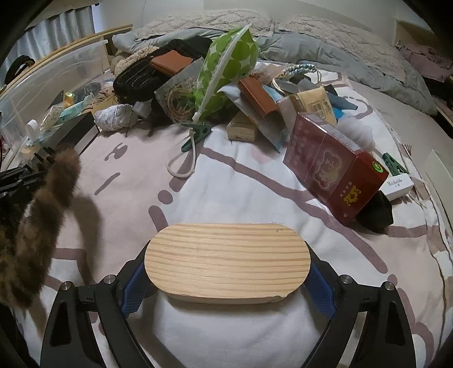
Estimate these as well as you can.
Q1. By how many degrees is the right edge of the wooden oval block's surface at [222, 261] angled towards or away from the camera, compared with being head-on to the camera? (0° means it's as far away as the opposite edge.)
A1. 3 deg towards

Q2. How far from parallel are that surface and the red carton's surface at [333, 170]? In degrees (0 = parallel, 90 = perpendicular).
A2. 80 deg

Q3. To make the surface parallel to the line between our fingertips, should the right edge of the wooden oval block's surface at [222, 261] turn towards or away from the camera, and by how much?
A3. turn it 2 deg away from the camera

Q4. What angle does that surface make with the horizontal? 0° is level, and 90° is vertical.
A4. 1 deg

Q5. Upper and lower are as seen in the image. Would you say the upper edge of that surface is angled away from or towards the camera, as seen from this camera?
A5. away

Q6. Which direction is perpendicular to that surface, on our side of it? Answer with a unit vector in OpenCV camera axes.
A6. x=-0.04, y=-0.66, z=-0.75

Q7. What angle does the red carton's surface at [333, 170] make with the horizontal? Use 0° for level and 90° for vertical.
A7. 81 deg

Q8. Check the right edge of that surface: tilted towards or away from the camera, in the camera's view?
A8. towards

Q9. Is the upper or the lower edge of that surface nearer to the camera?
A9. upper

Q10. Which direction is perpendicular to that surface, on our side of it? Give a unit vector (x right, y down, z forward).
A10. x=-0.86, y=0.28, z=-0.43

